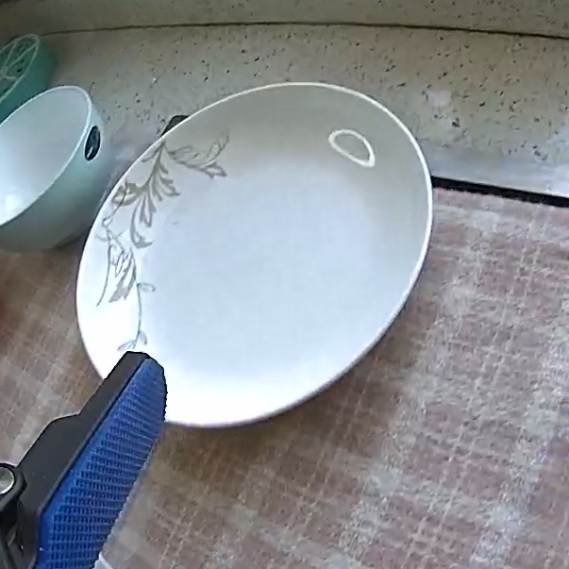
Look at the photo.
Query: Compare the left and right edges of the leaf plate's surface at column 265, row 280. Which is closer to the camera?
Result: Right
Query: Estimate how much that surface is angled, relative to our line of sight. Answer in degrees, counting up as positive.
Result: 29
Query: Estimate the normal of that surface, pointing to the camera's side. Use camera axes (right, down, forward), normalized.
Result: (-0.38, -0.44, -0.82)
